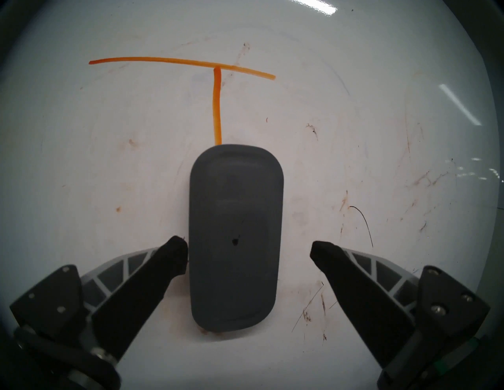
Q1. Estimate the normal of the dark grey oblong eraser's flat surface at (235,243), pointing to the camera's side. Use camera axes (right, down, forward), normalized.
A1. [0.32, 0.13, -0.94]

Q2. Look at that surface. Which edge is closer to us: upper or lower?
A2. Upper.

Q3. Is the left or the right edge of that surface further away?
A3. Right.

